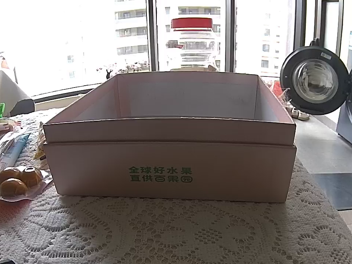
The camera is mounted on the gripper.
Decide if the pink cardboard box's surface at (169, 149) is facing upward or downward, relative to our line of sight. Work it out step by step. Normal (right, down, forward): [-0.13, 0.33, -0.94]
Result: downward
